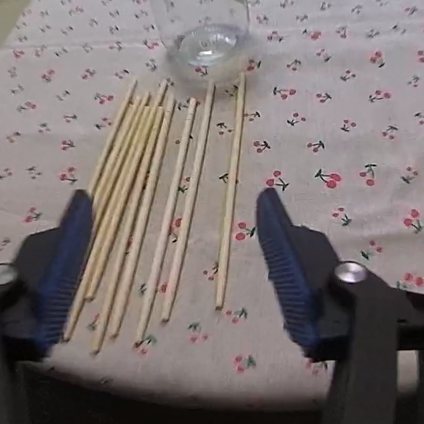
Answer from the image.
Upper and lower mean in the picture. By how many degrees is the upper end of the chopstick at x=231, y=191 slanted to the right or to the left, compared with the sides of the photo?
6 degrees right

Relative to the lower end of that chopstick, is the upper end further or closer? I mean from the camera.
further

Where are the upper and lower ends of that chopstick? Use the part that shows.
x=242, y=73 and x=216, y=309

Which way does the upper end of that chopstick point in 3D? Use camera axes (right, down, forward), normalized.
x=0.12, y=-0.89, z=0.44

